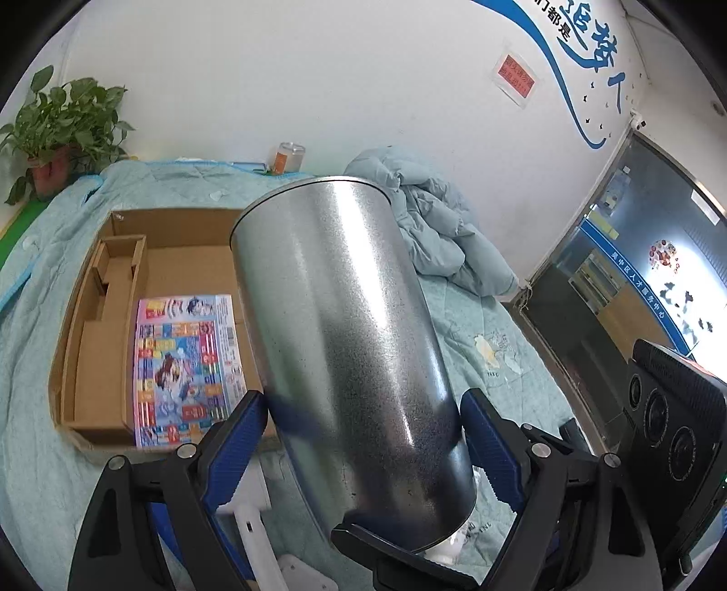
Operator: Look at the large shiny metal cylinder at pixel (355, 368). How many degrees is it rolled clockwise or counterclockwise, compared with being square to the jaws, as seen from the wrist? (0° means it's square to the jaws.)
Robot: counterclockwise by 20°
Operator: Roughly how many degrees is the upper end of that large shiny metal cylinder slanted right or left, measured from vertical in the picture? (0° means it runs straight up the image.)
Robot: left by 18°
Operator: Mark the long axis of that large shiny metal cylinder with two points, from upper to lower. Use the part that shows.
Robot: (298, 181) and (419, 550)
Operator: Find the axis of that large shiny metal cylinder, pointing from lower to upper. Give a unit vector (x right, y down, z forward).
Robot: (-0.31, -0.93, 0.19)
